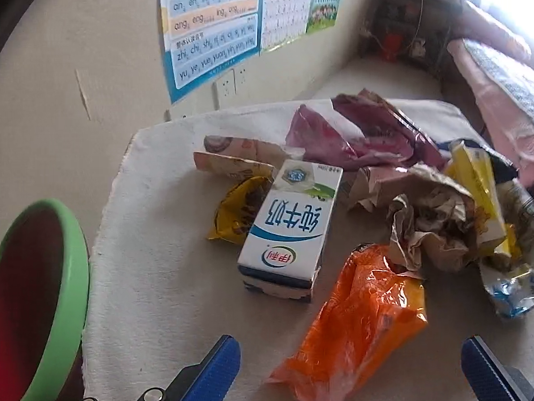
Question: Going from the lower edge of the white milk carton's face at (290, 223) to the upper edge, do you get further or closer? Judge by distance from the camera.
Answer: further

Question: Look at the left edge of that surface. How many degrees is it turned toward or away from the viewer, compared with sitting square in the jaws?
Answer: toward by 7 degrees

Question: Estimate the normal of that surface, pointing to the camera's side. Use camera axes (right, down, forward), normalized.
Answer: x=-0.10, y=-0.69, z=-0.72

